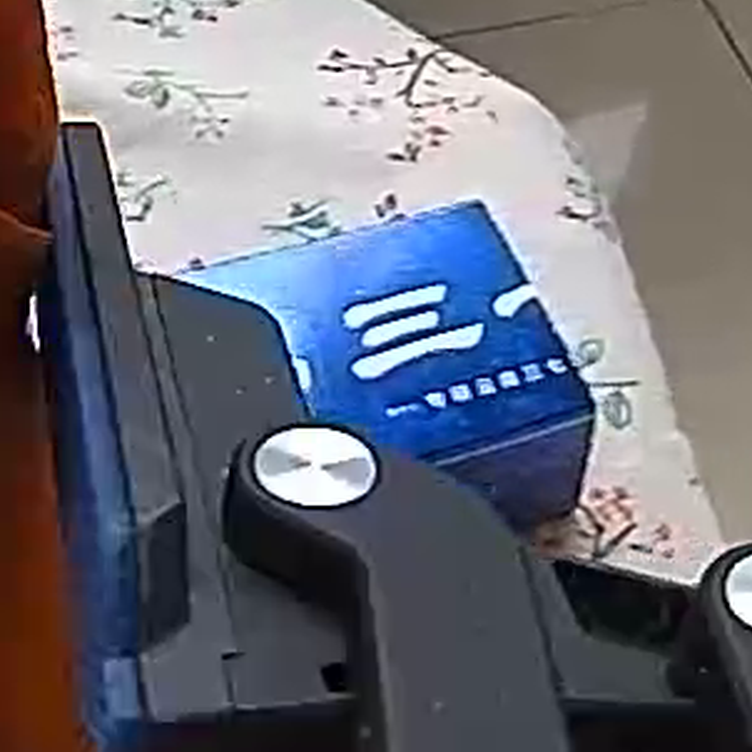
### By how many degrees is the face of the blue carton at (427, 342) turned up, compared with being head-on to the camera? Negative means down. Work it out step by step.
Normal (right, down, forward): x=0.16, y=-0.48, z=-0.86
Result: 31

